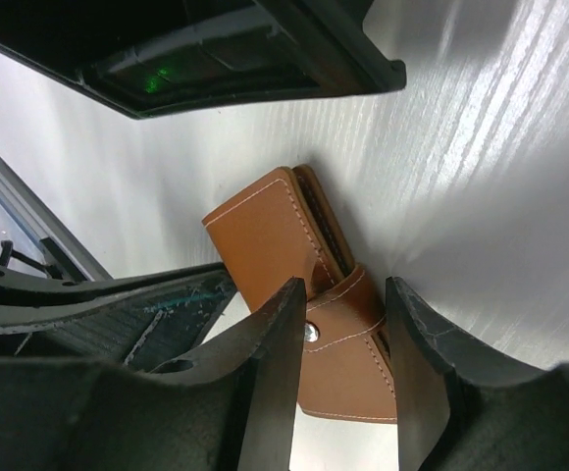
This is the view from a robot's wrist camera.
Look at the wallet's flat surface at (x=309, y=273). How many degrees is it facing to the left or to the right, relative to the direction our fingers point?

to the left by 39 degrees

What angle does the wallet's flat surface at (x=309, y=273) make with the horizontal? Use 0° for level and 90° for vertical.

2 degrees

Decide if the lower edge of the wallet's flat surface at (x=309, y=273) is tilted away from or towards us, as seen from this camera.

away from us

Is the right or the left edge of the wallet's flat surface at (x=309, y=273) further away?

the left edge

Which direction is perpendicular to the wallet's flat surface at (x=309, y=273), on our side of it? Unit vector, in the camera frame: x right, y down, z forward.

(-0.70, 0.38, -0.61)

